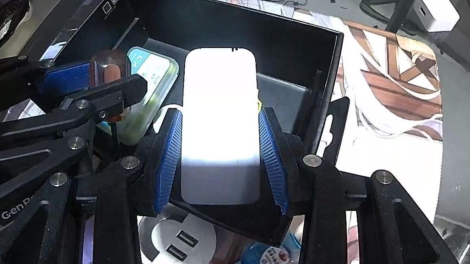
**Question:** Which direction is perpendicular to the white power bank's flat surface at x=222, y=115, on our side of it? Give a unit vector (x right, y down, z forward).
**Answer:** (0.04, -0.15, -0.99)

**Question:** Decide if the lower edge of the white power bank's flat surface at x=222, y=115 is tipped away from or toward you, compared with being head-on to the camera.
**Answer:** Toward me

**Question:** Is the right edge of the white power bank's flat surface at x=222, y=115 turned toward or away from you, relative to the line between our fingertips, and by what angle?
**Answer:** 1 degree toward me

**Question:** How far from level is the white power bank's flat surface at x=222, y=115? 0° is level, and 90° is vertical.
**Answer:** 11 degrees

